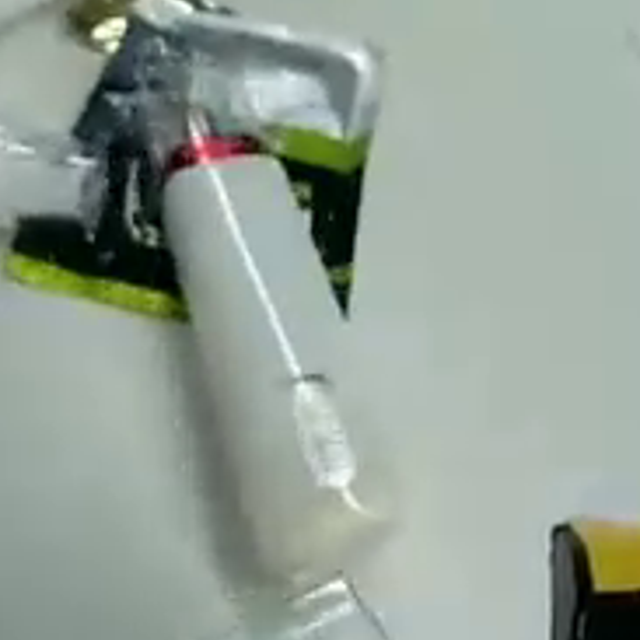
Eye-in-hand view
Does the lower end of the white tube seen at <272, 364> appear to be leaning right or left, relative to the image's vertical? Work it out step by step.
Ends: lower <323, 578>; upper <221, 150>
Result: Right.
